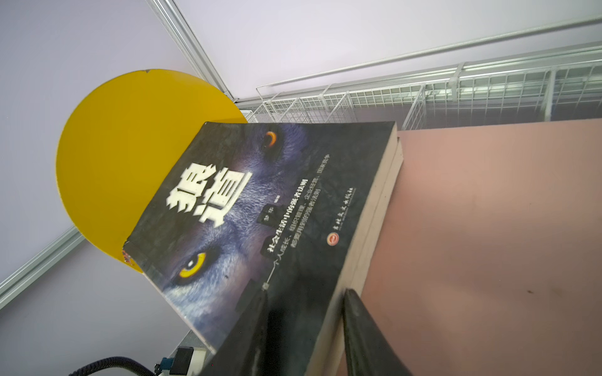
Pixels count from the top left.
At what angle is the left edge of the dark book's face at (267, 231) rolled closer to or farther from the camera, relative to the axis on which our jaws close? farther by 26°
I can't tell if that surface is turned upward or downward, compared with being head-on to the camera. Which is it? up
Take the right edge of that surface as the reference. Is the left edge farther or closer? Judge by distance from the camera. farther
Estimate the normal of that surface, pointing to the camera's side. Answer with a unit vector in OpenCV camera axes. [-0.44, -0.54, -0.72]
